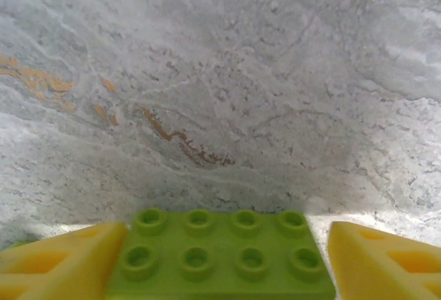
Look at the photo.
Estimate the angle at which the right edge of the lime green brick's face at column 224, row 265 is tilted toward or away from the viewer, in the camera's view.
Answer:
3 degrees away.
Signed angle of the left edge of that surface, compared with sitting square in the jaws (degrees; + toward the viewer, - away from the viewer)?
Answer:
3
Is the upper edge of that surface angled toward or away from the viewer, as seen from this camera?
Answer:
Away.
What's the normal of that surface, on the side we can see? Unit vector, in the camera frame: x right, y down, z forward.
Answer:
[0.04, -0.86, -0.50]
